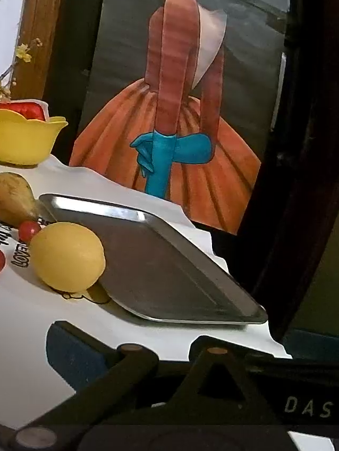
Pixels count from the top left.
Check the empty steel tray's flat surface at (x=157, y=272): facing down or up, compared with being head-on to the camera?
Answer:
Up.
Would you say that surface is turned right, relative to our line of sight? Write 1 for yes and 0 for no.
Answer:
1
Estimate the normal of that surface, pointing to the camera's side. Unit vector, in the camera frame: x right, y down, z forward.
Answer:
x=0.33, y=-0.91, z=-0.23
